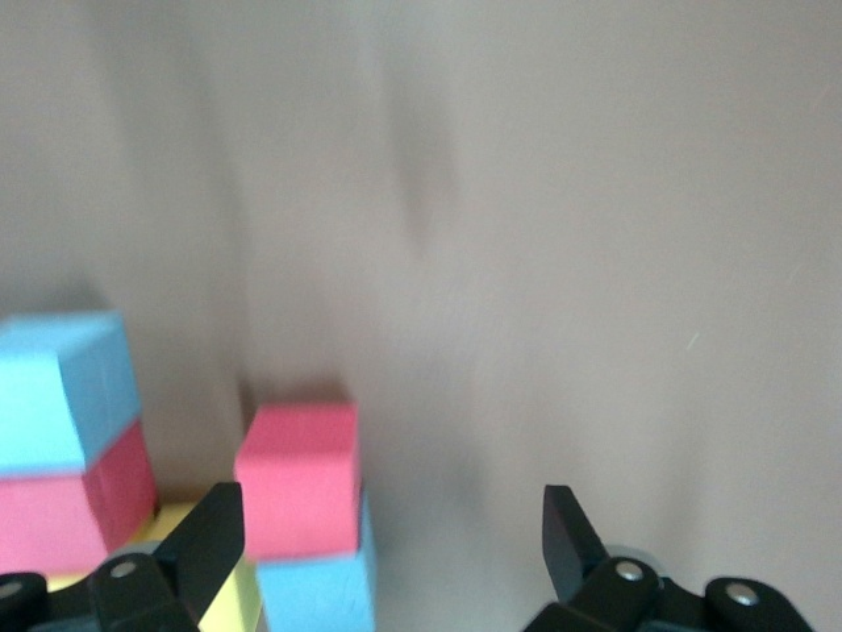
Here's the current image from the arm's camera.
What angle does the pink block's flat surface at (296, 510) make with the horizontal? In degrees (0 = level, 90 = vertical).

3°

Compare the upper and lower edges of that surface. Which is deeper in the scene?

Lower

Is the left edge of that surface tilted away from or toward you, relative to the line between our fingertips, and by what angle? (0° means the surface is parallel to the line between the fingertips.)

5° toward

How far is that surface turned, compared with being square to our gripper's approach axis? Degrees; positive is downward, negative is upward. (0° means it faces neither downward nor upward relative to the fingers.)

9

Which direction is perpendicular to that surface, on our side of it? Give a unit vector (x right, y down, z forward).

x=0.08, y=0.23, z=-0.97

